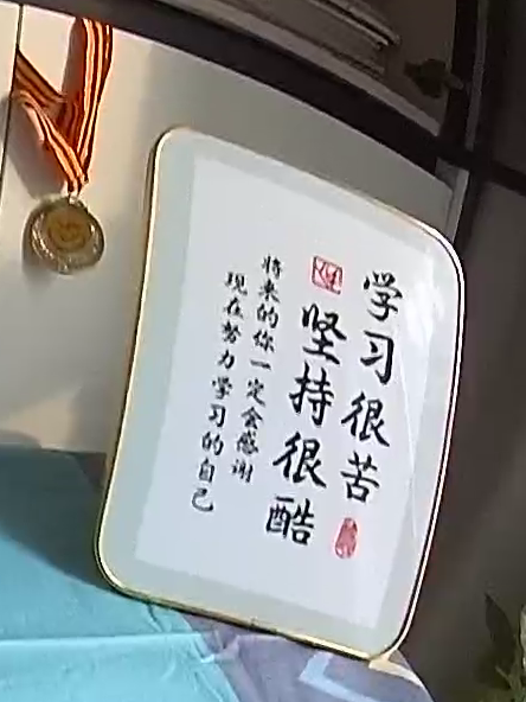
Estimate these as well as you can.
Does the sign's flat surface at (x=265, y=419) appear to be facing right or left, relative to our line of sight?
Right.
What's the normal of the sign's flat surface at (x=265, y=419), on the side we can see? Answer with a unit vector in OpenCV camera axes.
(0.41, -0.12, -0.90)
